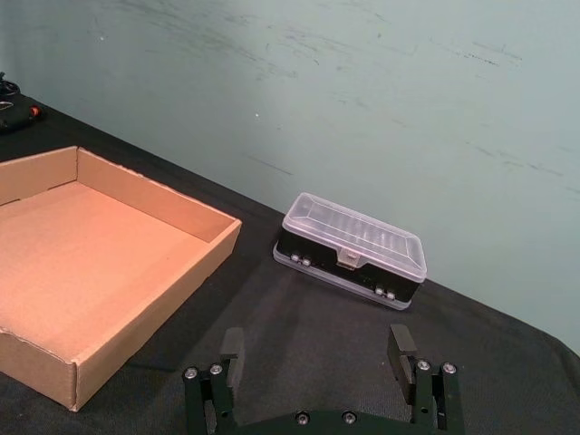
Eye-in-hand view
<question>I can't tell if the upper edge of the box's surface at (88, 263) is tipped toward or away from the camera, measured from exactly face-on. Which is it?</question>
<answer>away</answer>
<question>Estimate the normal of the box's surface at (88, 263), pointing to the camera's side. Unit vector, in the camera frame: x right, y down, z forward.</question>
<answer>x=0.31, y=-0.84, z=-0.44</answer>
